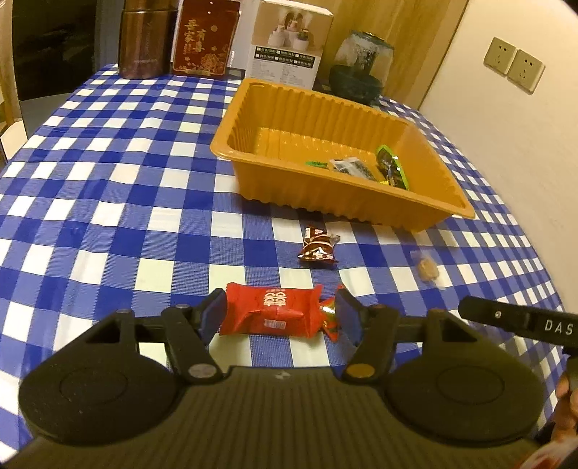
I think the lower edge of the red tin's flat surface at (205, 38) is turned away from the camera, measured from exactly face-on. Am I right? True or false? true
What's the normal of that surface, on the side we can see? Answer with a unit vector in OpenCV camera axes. x=0.15, y=0.77, z=-0.62
